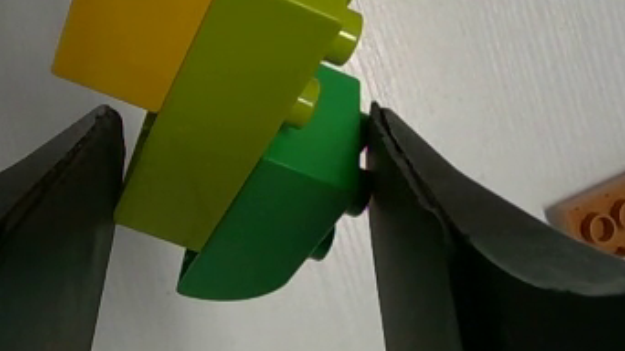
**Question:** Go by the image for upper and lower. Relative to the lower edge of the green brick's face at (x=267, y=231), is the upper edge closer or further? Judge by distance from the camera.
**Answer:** closer

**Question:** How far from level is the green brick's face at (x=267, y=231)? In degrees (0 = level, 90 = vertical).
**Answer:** 43 degrees

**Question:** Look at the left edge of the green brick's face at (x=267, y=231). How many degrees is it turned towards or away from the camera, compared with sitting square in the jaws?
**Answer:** away from the camera by 4 degrees

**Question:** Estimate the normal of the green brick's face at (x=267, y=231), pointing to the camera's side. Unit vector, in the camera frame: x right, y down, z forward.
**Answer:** (-0.03, 0.71, -0.70)

